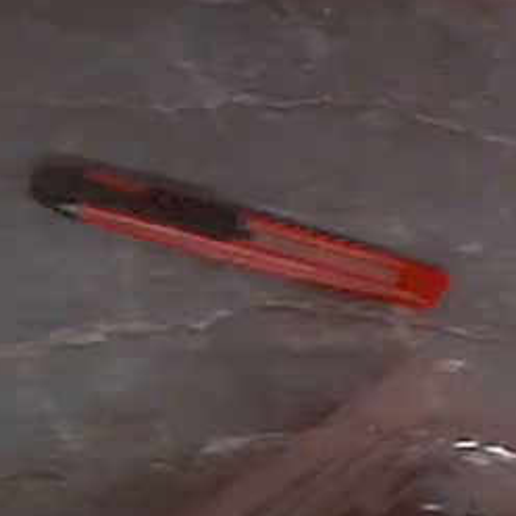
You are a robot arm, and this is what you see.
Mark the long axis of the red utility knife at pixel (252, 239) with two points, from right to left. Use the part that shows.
(444, 295) and (32, 174)
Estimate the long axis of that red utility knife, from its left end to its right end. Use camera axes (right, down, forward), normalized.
[0.94, 0.32, 0.11]
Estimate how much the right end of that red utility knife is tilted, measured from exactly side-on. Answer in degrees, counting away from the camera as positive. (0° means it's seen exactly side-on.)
6
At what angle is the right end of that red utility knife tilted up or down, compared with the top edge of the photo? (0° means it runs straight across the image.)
down by 16°
